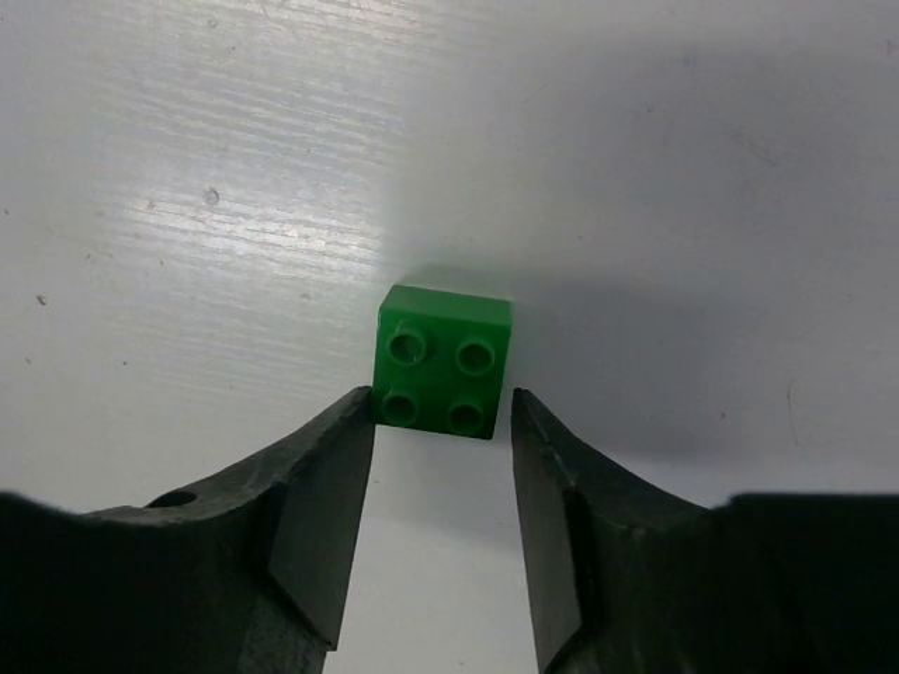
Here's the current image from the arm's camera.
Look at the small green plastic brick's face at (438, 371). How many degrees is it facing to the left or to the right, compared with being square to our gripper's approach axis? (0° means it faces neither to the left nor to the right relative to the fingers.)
Left by 4 deg
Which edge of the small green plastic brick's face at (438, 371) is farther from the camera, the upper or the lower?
Lower
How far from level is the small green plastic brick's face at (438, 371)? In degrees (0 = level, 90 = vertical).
5 deg
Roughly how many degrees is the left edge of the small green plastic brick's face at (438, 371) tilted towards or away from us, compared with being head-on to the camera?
Away by 7 deg
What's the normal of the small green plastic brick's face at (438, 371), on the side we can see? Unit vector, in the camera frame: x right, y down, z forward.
x=-0.09, y=0.34, z=-0.94
